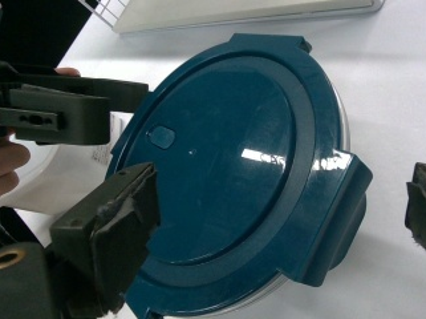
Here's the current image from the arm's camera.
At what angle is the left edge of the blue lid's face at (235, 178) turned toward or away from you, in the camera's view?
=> 35° away
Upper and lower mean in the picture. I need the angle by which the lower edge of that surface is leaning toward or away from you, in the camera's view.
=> 23° toward
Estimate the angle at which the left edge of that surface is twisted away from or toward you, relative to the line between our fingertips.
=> 30° away
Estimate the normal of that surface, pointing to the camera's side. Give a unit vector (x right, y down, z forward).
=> (-0.60, -0.38, -0.70)
